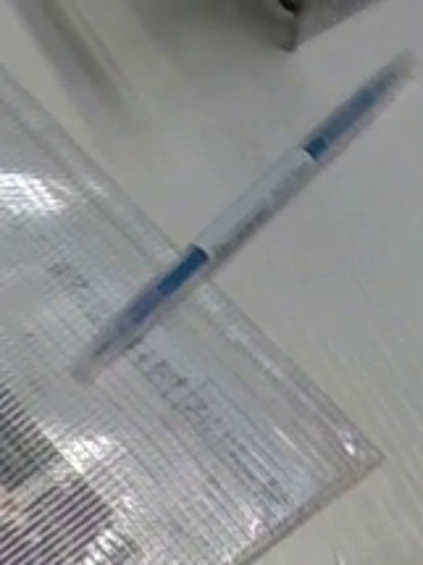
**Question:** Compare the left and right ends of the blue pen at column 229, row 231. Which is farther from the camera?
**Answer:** Right.

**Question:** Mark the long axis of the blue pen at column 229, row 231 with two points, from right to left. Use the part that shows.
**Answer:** column 413, row 59 and column 75, row 375

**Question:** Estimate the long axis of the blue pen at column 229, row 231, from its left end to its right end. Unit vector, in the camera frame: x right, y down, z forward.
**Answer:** x=0.65, y=-0.60, z=0.47

